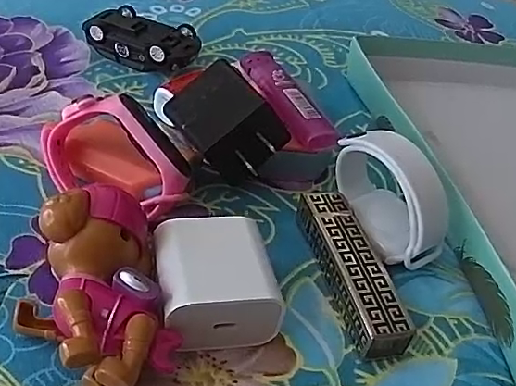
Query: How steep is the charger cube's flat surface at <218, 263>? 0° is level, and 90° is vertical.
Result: 2°
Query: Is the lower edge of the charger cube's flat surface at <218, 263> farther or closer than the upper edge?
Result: closer
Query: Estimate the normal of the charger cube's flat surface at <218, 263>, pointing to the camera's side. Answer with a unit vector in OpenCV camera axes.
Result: x=0.13, y=-0.77, z=-0.63
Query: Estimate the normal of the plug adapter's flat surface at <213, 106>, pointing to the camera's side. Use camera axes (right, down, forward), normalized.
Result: x=-0.45, y=-0.53, z=-0.72
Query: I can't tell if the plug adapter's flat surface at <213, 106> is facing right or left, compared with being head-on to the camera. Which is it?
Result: left
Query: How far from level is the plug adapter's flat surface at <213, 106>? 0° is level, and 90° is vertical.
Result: 36°
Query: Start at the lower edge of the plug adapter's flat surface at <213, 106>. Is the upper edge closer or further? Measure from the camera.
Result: further
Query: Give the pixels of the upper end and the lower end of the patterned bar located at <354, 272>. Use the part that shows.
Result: <310, 188> and <393, 358>
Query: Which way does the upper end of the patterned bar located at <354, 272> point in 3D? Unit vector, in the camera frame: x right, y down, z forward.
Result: x=-0.29, y=-0.63, z=0.73
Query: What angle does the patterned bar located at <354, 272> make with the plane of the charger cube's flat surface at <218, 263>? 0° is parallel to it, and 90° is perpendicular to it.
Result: 1°
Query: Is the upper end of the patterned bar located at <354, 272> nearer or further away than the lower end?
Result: further away
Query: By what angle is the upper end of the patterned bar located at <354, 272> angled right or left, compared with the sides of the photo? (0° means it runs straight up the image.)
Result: 26° left
